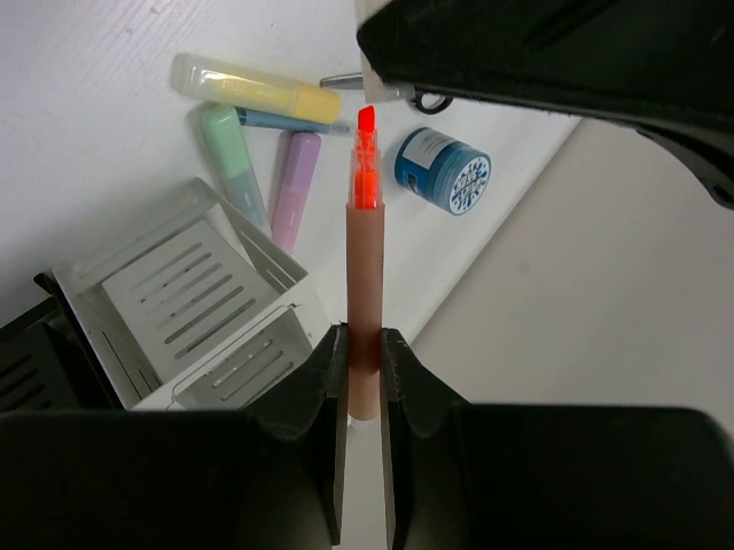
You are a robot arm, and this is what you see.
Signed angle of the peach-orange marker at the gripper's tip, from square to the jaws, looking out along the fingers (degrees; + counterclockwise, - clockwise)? -1
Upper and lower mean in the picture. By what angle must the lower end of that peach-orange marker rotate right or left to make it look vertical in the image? 0 deg
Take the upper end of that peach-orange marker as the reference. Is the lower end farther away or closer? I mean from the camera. Farther away
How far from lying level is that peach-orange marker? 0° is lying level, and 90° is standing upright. 16 deg
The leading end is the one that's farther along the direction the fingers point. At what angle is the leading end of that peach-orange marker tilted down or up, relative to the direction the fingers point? Up by 62 deg
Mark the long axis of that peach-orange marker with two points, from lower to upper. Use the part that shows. x=364, y=420 and x=366, y=107
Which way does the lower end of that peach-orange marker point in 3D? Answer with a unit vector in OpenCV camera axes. [-0.01, 0.93, 0.37]
